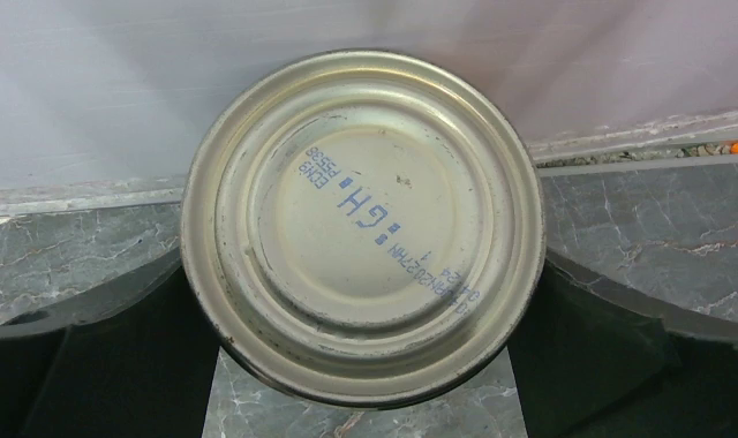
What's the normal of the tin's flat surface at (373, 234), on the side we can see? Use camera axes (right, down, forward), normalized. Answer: x=0.02, y=-0.15, z=-0.99
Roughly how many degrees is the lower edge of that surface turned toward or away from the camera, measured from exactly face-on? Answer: 7 deg toward
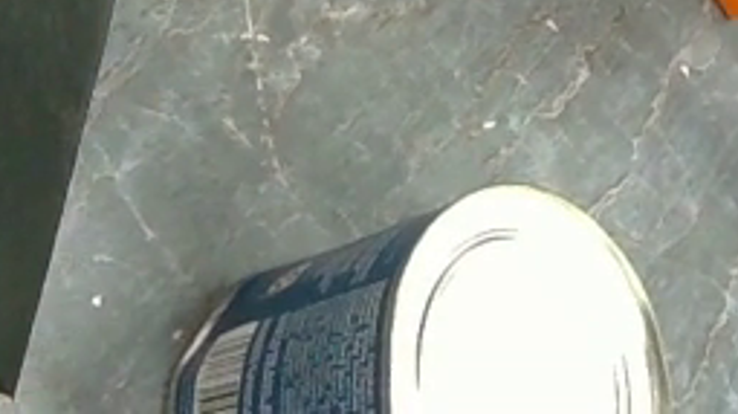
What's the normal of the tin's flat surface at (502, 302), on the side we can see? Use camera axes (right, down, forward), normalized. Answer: x=0.55, y=-0.15, z=-0.82
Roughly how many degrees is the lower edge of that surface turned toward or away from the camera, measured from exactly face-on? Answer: 8 deg toward
